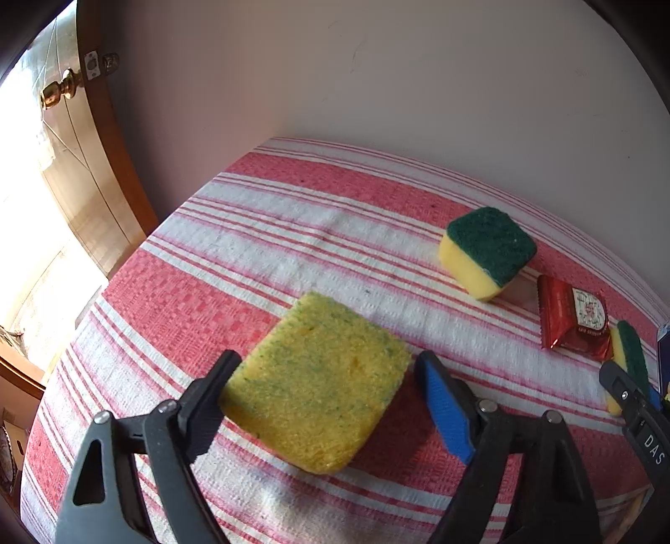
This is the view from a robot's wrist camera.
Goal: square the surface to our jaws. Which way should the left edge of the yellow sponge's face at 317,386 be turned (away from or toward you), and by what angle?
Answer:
turn it away from me by 3 deg
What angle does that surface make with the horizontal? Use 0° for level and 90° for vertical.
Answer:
4 deg
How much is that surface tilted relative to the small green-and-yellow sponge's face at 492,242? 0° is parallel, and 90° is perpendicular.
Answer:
4 deg
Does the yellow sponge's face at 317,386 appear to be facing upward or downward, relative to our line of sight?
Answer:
up
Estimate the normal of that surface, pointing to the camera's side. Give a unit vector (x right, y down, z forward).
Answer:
(0.09, -0.61, -0.79)
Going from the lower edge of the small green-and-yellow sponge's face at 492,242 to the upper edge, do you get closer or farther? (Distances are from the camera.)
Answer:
farther
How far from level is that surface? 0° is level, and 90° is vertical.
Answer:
3 deg
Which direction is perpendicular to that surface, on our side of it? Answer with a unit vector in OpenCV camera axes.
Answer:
(0.02, -0.61, -0.79)
